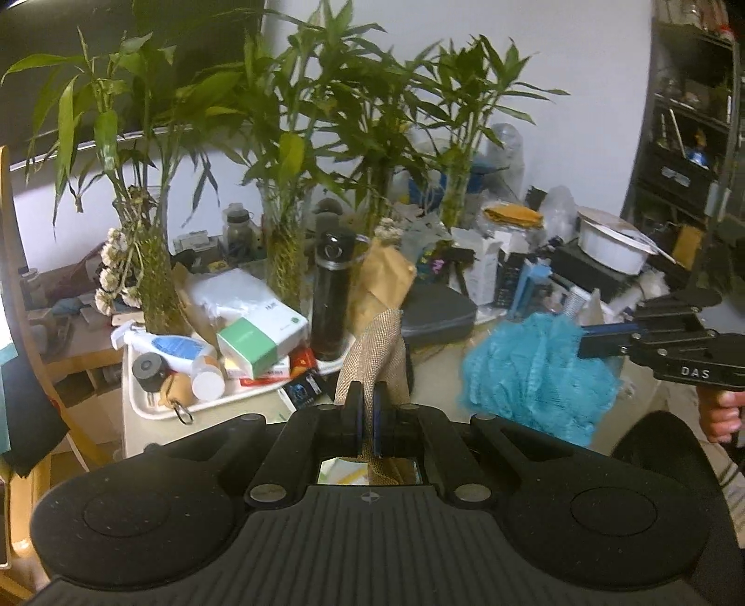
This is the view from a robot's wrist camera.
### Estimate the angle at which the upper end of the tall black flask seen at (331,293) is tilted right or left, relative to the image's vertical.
6 degrees right

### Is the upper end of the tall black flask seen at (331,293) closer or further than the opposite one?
Closer

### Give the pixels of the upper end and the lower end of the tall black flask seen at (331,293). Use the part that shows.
(338,226) and (325,361)

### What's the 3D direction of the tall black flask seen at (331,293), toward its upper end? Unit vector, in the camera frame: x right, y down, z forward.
[0.14, -0.84, -0.52]

